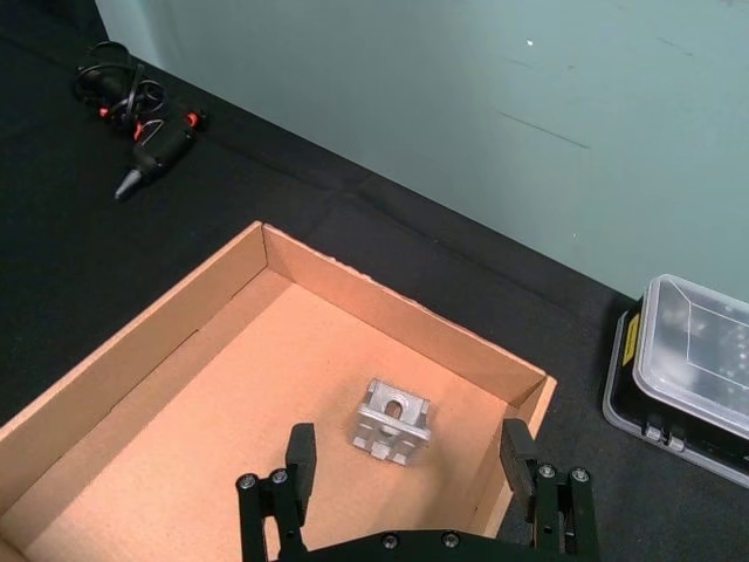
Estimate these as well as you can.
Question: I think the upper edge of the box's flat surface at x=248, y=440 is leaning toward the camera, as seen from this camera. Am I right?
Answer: No

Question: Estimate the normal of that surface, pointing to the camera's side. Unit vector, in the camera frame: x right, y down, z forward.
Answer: x=0.11, y=-0.64, z=-0.76

